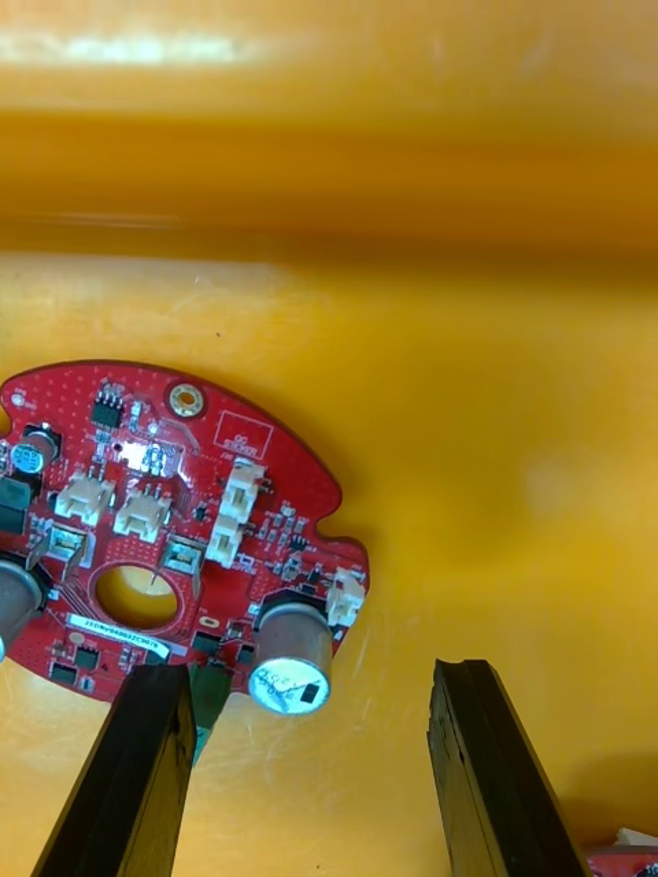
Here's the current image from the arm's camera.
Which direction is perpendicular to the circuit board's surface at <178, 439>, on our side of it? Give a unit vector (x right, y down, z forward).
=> [0.00, 0.32, -0.95]
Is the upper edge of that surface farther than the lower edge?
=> No.
